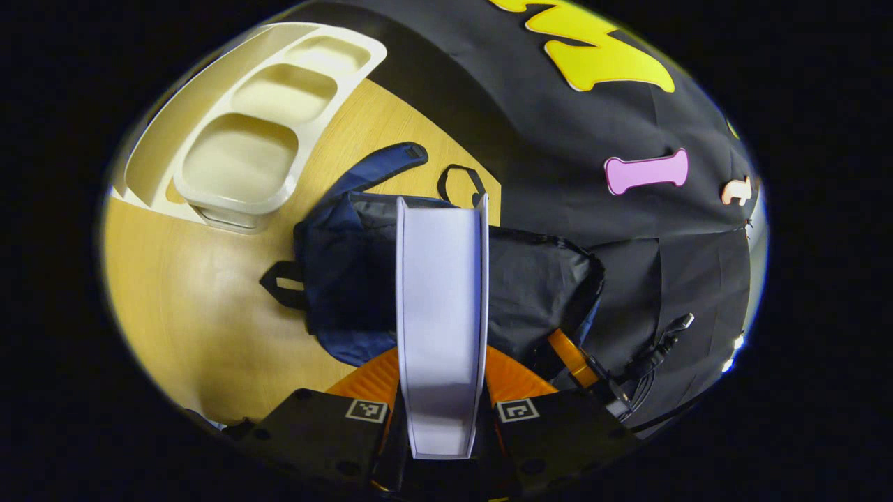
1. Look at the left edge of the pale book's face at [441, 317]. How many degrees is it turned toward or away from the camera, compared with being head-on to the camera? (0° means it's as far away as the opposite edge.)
Toward by 2°.
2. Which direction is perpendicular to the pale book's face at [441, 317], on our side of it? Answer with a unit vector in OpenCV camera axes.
(0.05, -0.07, -1.00)
